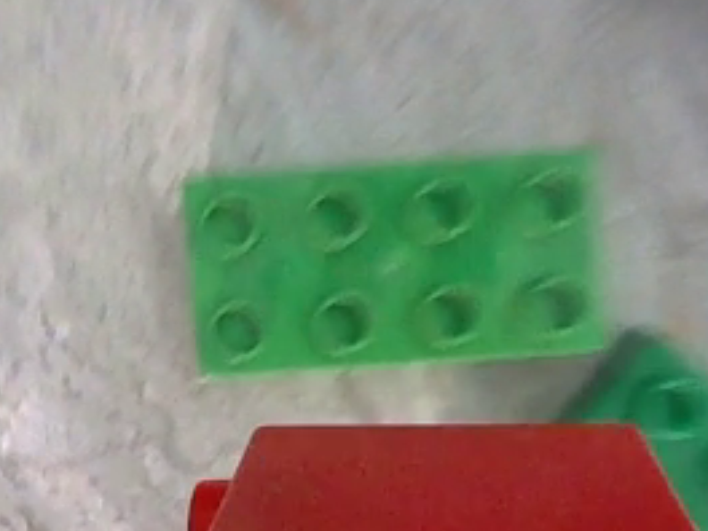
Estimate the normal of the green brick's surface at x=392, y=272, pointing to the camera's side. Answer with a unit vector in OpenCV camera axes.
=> (-0.06, 0.01, -1.00)
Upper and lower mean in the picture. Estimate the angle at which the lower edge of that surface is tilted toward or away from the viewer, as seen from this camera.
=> away by 1°
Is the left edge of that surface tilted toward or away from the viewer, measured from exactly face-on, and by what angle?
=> away by 1°
